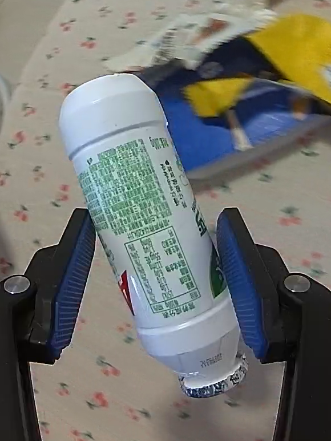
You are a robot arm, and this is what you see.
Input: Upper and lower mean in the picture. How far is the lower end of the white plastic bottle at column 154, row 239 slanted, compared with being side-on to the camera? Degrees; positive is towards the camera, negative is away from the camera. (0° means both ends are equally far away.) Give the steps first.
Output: Ends: lower column 218, row 396; upper column 96, row 77
Axis, upper to lower (right, down, forward): x=0.35, y=0.94, z=0.03
Result: -5
